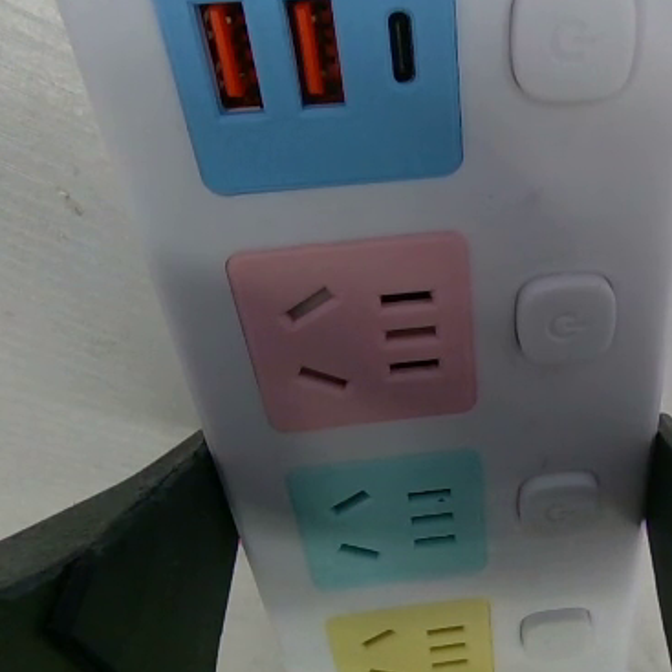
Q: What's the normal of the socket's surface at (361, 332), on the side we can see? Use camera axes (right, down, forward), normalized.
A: x=-0.07, y=0.56, z=-0.83
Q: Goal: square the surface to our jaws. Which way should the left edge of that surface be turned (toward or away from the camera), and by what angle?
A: turn it away from the camera by 6 degrees
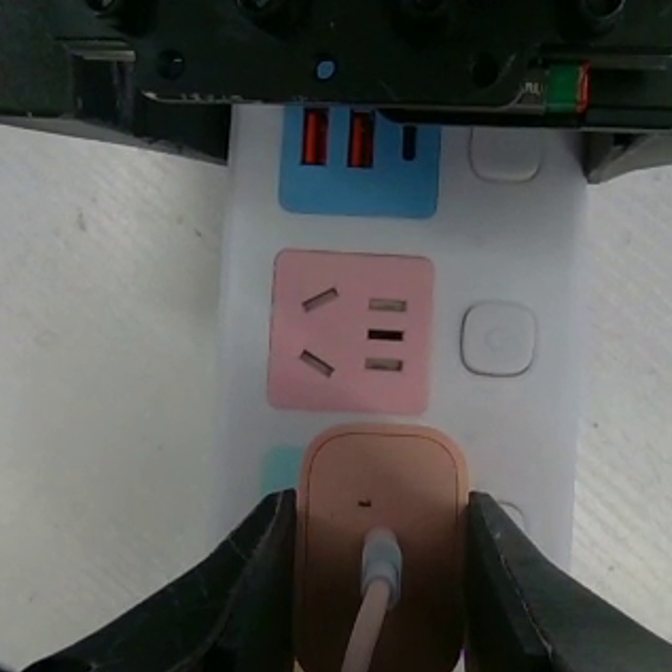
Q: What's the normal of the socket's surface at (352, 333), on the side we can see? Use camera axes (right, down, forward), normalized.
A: x=-0.04, y=-0.12, z=-0.99
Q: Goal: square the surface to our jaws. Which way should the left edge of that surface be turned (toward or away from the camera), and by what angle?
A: turn it away from the camera by 1 degree
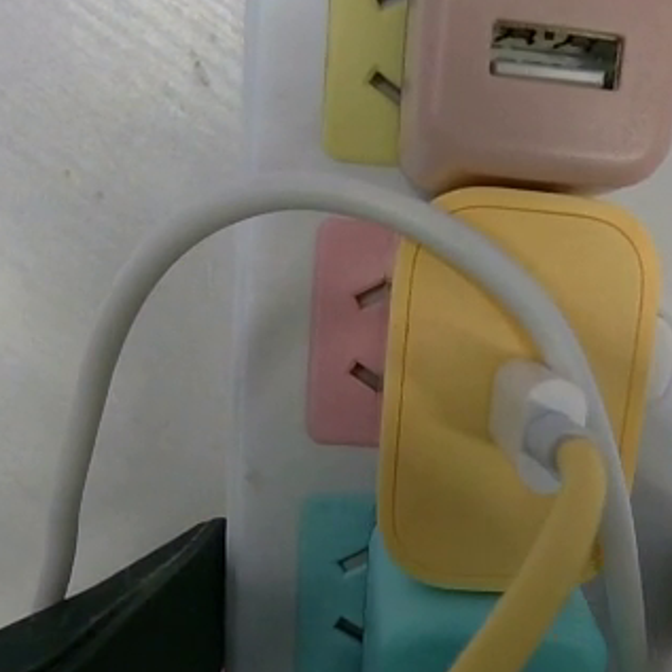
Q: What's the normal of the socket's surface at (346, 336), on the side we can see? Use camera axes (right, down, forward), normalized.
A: x=-0.09, y=0.10, z=-0.99
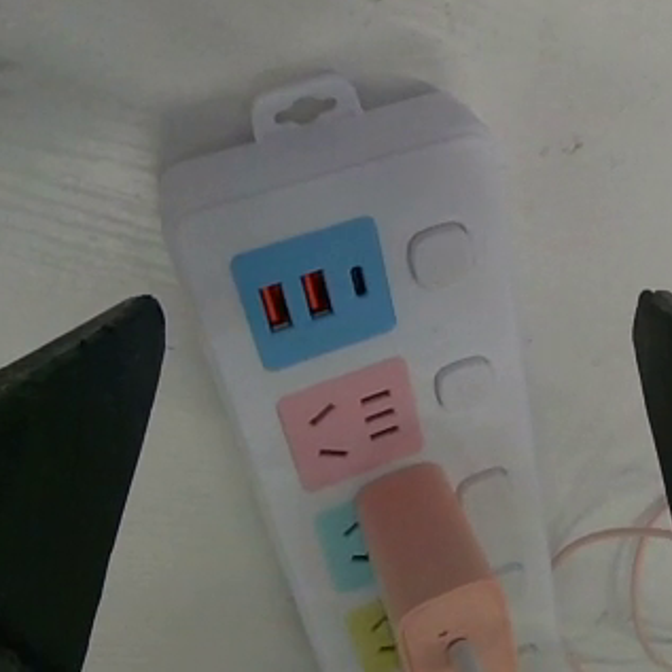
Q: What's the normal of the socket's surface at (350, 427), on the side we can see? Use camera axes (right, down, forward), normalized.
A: x=0.21, y=0.56, z=-0.80
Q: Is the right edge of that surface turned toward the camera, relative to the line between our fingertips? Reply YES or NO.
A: NO
